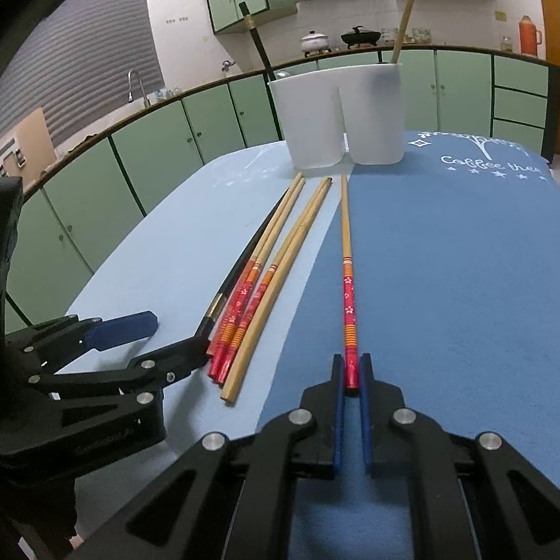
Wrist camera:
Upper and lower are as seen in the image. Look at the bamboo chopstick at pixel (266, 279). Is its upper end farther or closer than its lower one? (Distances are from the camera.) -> Farther
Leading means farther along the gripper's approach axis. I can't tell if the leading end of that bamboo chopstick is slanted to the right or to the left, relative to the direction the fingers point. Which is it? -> Right
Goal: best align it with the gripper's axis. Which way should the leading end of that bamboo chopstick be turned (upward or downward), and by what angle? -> Turn it down by 34 degrees
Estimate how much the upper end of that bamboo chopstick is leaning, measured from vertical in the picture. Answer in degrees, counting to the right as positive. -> 28
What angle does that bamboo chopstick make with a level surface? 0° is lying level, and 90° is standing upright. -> 0 degrees
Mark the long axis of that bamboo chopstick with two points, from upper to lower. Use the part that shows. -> (324, 180) and (217, 382)
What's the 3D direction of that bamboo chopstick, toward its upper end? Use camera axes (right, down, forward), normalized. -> (0.35, -0.71, 0.62)
